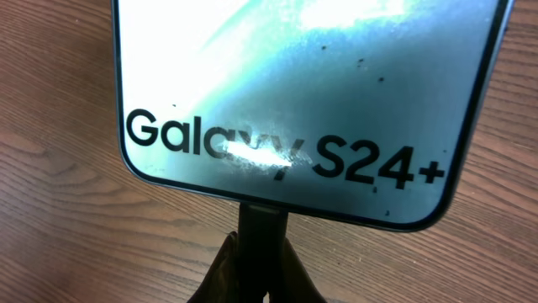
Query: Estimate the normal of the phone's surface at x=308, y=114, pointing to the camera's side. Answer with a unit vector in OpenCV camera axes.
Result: x=-0.18, y=0.24, z=-0.95
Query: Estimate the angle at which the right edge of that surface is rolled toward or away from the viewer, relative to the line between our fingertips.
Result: 10° toward the viewer
